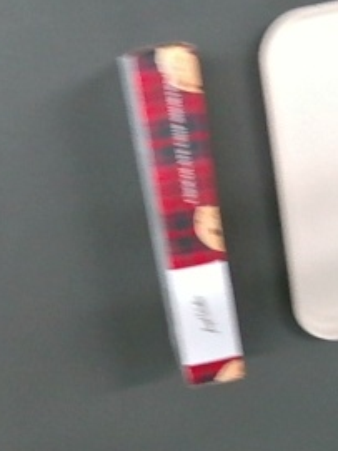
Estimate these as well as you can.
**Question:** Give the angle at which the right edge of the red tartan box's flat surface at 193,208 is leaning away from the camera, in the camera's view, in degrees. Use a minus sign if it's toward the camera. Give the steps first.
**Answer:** Normal (right, down, forward): x=0.14, y=0.20, z=-0.97
Result: 10

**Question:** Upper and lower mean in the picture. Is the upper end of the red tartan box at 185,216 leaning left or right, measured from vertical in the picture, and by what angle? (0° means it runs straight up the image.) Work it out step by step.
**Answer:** Ends: upper 154,46; lower 215,382
Result: Left by 10 degrees

